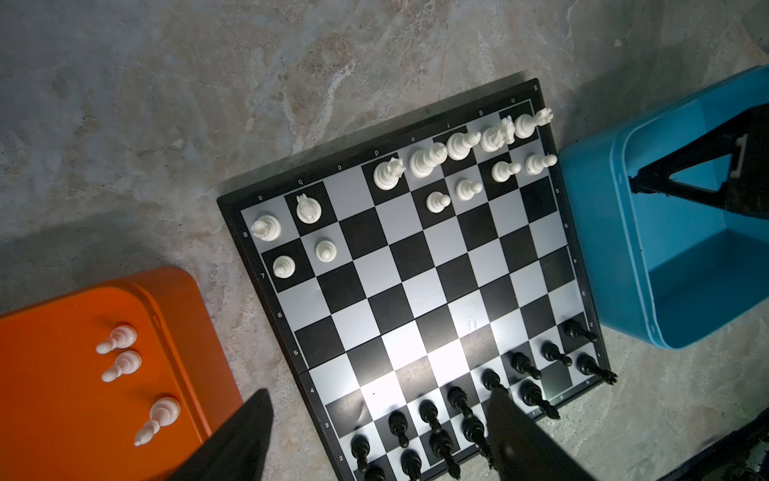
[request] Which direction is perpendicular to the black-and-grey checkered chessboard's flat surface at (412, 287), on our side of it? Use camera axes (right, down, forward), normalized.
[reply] (0.19, 0.06, -0.98)
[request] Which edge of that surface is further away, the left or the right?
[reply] right
